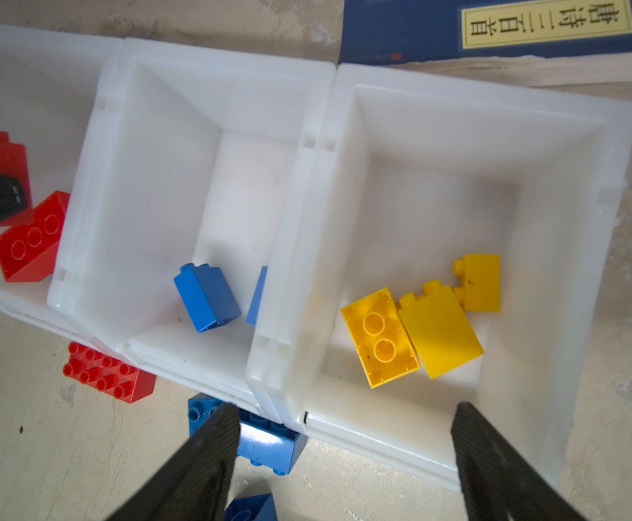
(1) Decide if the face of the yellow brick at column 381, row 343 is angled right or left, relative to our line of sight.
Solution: left
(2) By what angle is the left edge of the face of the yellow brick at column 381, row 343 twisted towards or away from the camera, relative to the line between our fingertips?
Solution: 15° away
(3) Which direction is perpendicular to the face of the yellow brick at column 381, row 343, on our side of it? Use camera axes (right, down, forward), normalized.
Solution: [-0.35, -0.01, -0.94]
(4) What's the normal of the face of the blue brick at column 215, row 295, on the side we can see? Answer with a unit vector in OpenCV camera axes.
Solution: [0.82, -0.47, -0.34]
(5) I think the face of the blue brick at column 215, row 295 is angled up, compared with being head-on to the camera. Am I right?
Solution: yep
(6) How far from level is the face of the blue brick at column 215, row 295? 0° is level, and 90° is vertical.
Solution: 84°
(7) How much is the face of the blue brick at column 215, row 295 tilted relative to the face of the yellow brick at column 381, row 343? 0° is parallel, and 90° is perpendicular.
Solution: 88°
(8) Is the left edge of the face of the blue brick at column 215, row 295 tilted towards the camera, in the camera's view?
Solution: yep
